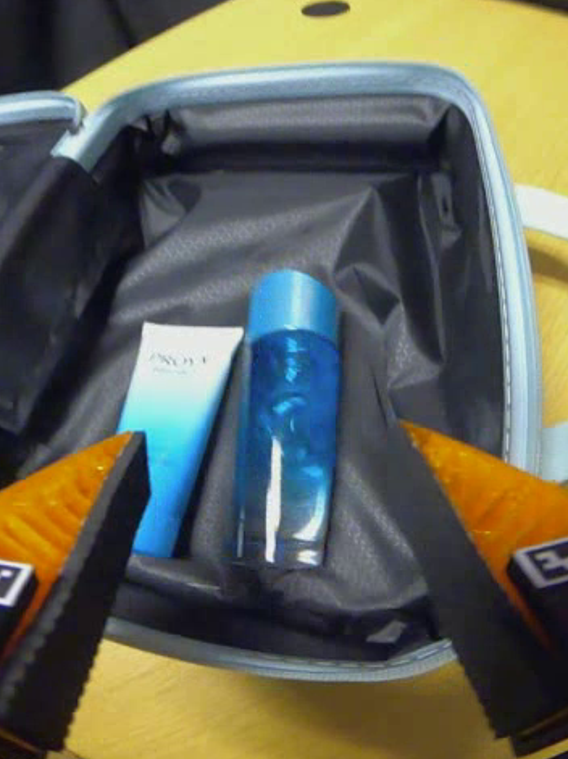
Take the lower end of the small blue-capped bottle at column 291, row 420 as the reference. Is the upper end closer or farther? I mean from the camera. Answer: Farther.
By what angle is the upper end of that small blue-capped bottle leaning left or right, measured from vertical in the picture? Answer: Right by 5°.
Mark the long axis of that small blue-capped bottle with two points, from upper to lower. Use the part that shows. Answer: column 301, row 270 and column 276, row 567
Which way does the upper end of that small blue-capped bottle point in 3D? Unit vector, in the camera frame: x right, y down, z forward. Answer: [0.07, -0.95, 0.30]
